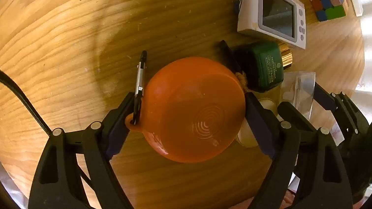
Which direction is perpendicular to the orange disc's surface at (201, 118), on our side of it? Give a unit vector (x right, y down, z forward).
[0.34, 0.33, -0.88]

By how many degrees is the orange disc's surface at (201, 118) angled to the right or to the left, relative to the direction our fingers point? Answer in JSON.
{"direction": "right", "degrees": 21}

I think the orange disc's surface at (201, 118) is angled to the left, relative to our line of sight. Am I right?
No.

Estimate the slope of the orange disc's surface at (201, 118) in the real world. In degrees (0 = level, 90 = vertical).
10 degrees.

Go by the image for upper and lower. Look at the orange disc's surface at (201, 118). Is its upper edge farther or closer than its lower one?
Closer.

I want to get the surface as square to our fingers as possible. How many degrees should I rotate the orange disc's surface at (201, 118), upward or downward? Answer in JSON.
{"turn": "down", "degrees": 14}

